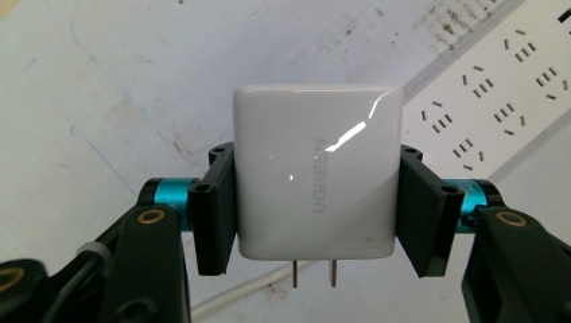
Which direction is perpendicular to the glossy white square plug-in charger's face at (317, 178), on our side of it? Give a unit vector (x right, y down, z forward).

(-0.02, 0.18, -0.98)

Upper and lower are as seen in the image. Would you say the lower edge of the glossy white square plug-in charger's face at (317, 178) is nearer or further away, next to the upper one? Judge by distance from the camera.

further away

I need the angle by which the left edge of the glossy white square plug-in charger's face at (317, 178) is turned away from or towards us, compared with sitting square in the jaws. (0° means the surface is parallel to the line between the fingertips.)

away from us by 1 degree

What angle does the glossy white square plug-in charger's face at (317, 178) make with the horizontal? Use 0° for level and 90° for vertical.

10 degrees

